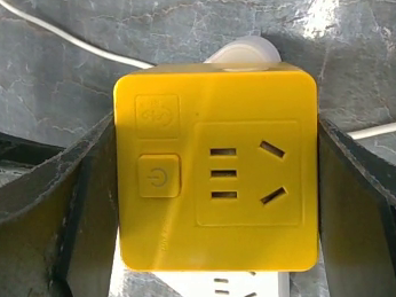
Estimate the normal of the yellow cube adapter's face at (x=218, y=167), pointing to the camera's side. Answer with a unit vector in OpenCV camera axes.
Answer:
[-0.09, 0.13, -0.99]
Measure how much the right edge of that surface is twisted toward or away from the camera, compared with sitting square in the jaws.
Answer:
toward the camera by 2 deg
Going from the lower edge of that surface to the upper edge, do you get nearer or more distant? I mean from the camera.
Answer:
nearer
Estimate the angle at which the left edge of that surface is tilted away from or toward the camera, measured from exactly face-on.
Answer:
away from the camera by 3 deg
